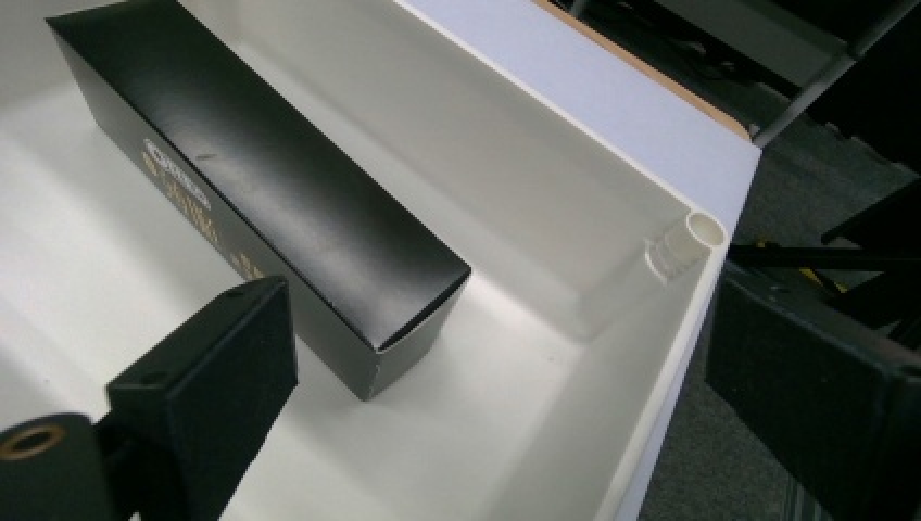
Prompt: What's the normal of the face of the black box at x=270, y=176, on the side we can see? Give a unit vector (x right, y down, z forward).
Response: (0.25, -0.50, -0.83)

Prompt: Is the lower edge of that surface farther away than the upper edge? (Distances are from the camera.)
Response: nope

